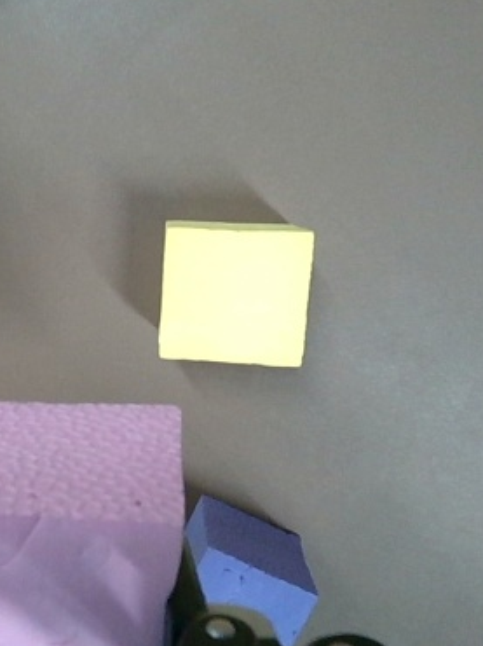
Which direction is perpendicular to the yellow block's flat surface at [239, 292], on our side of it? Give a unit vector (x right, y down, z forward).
[0.08, 0.19, -0.98]
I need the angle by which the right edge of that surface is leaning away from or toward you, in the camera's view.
Away by 5 degrees
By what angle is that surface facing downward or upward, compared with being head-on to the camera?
Down by 9 degrees
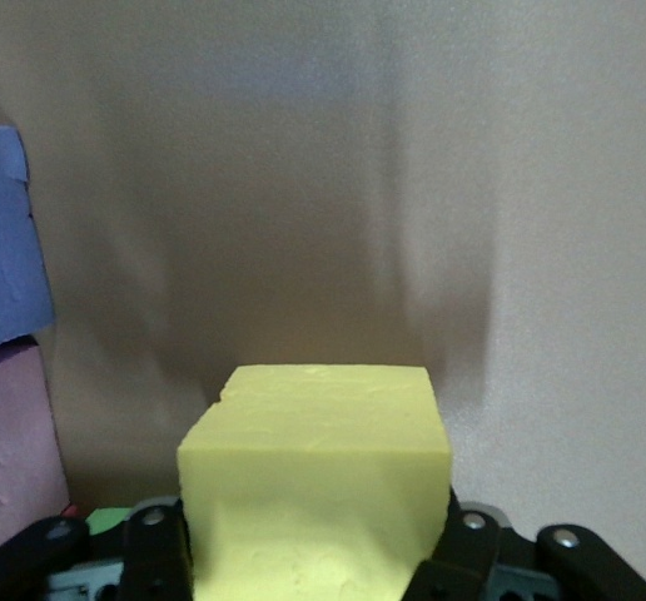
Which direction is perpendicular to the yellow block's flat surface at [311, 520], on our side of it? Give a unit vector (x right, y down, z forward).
[-0.09, 0.22, -0.97]
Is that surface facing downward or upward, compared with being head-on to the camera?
Down
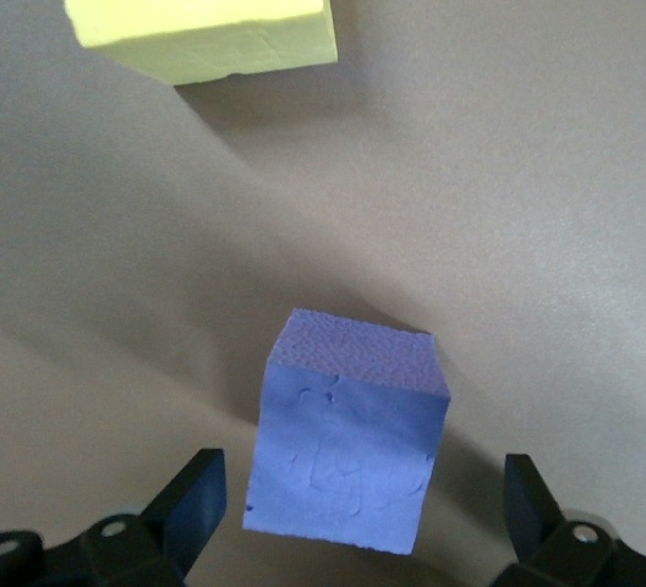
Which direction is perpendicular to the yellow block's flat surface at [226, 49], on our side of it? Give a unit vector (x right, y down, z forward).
[0.17, 0.96, 0.23]
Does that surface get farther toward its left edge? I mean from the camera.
Nope
